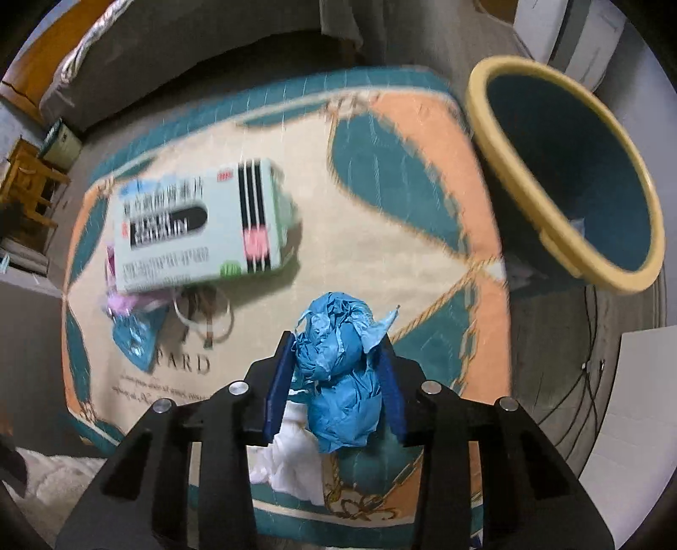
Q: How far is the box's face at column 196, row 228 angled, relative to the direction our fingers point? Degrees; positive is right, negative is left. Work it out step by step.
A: Normal (right, down, forward): x=0.14, y=0.00, z=-0.99
Fingers: x=-0.01, y=-0.25, z=0.97
Result: 8
